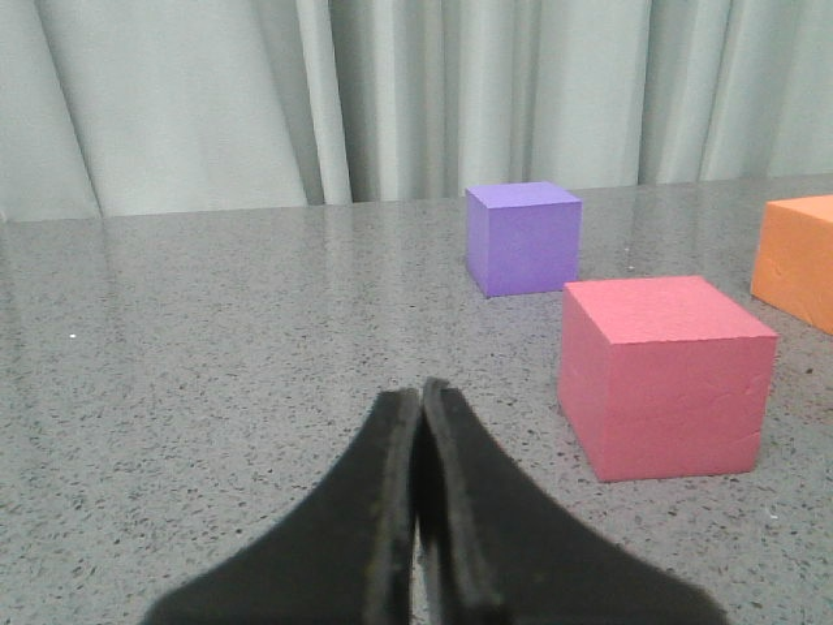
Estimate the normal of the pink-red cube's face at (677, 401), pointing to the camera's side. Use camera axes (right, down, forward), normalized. (0.04, 0.41, -0.91)
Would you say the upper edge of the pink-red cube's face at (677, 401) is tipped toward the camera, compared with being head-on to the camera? yes
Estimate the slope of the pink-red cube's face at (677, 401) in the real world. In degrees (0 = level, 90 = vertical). 90°
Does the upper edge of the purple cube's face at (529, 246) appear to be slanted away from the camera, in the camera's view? no
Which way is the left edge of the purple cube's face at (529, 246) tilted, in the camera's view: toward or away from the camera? toward
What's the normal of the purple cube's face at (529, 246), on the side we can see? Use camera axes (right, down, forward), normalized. (0.16, 0.40, -0.90)
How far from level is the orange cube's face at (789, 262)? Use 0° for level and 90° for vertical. 88°
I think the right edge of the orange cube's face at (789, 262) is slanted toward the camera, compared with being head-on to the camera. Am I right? yes
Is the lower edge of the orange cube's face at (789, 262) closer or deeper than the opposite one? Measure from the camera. deeper
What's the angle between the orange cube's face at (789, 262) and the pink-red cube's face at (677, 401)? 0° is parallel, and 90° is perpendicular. 79°
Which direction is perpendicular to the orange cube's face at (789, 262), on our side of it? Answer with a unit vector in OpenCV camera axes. (-0.97, 0.16, -0.19)
